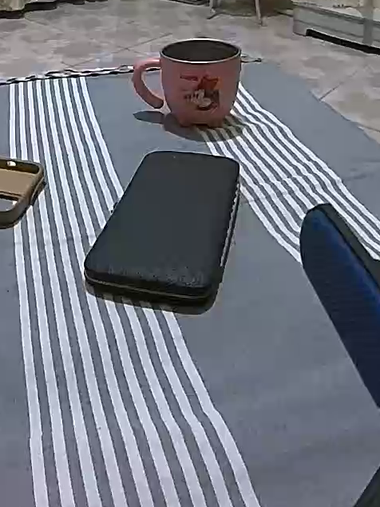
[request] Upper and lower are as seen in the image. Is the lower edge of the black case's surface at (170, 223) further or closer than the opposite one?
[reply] Closer
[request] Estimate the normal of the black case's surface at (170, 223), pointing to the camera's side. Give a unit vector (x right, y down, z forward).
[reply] x=0.05, y=-0.74, z=-0.67
